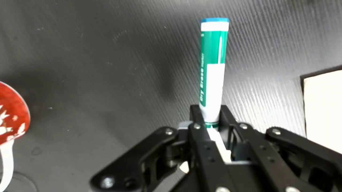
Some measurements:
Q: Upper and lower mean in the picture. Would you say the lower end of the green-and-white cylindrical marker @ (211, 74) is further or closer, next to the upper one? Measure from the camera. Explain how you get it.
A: Ends: lower (208, 127); upper (215, 18)
Axis, upper to lower (right, down, forward): [0.02, 0.92, 0.39]
Result: further
